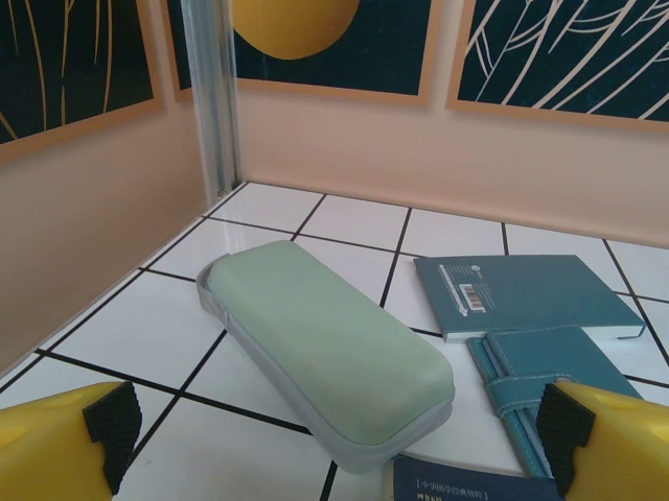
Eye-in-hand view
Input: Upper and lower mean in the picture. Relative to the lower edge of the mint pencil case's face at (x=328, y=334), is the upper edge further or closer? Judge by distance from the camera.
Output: further
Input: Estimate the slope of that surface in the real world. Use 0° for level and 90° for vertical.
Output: 3 deg
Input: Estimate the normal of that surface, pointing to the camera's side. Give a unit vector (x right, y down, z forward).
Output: [0.08, -0.85, -0.53]
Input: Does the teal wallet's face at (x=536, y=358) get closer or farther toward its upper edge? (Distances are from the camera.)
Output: farther
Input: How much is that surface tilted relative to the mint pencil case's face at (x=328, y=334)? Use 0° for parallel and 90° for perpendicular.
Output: 5 deg
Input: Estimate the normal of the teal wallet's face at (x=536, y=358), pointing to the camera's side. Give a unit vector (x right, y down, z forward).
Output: [0.01, -0.88, -0.48]
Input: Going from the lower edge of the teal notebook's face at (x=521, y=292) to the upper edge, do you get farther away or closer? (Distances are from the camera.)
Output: farther away
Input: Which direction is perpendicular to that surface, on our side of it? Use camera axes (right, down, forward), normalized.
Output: [0.02, -0.85, -0.53]
